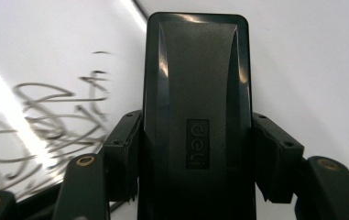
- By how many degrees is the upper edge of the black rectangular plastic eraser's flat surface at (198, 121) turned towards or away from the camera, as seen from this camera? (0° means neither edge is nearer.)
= away from the camera by 5 degrees
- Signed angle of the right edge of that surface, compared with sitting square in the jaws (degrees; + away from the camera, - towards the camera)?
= 0
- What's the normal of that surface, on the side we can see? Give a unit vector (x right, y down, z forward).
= [0.02, -0.15, -0.99]
